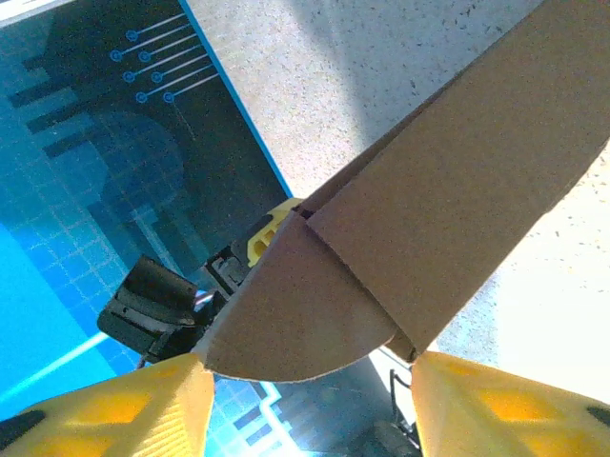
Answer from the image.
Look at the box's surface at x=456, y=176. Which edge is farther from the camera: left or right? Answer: the right edge
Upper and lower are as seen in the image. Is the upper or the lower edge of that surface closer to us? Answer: the lower edge
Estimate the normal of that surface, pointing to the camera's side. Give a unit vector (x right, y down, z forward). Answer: [0.23, -0.10, -0.97]
